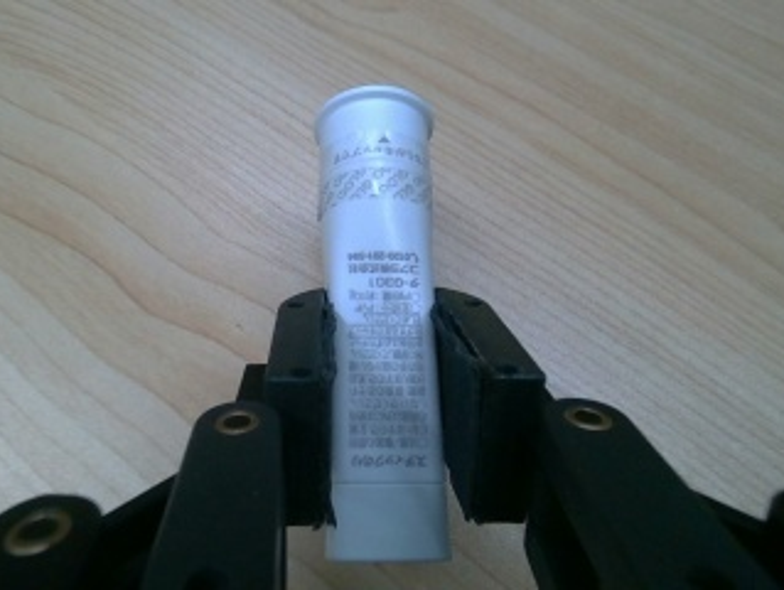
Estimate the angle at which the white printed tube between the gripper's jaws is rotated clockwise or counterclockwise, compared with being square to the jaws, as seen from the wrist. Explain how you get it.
Ends: upper <376, 86>; lower <394, 559>
Axis, lower to upper (right, down, forward): [-0.04, -0.96, 0.27]
Fingers: [-0.11, -0.31, 0.95]
Result: 1° counterclockwise.
